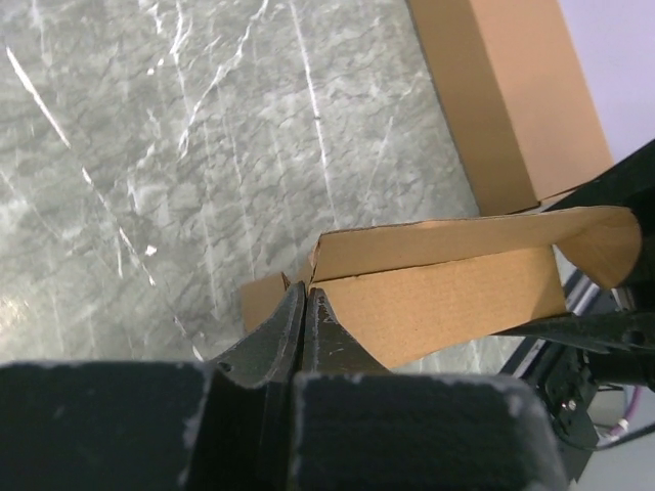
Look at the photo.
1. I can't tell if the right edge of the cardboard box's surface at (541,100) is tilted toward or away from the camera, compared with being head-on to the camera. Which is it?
Away.
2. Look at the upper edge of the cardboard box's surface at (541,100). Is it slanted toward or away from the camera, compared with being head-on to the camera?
Away.
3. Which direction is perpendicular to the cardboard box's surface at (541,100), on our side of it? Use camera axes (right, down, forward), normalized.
(0.51, -0.18, -0.84)
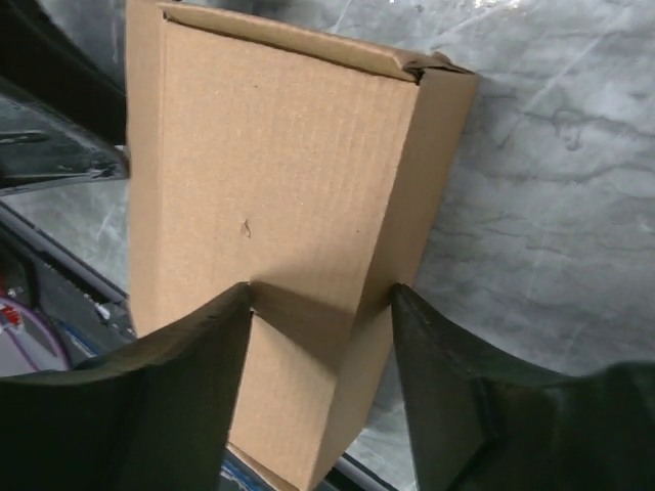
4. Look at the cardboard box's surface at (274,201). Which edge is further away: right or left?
Left.
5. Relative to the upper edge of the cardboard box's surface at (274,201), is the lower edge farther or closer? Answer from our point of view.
Farther.
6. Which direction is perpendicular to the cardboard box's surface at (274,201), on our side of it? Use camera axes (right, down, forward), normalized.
(-0.52, 0.31, -0.79)
